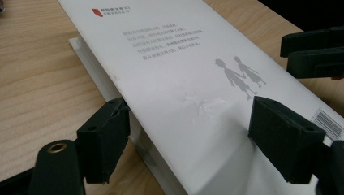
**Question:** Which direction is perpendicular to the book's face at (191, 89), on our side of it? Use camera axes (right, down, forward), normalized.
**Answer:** x=0.28, y=-0.54, z=-0.80

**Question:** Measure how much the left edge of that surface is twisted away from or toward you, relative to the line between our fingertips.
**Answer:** Toward me by 17 degrees

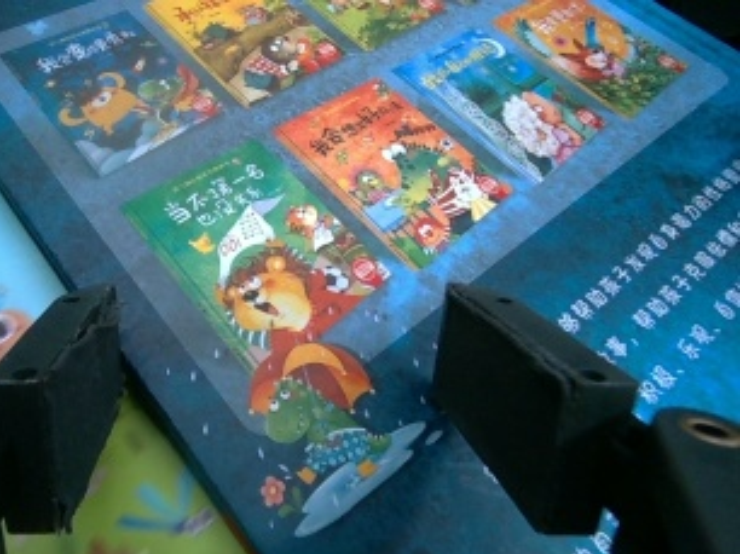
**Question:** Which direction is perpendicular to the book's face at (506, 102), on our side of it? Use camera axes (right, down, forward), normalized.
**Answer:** x=0.32, y=-0.48, z=-0.81

